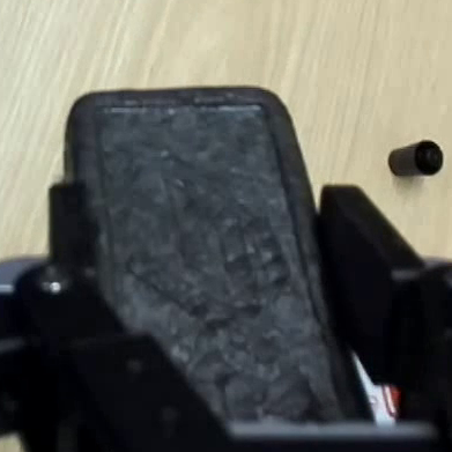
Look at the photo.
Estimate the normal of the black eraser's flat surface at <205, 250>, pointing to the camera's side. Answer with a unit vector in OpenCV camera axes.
[0.20, -0.49, -0.85]
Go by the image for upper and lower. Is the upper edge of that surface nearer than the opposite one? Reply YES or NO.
NO
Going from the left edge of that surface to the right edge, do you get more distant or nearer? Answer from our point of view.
more distant
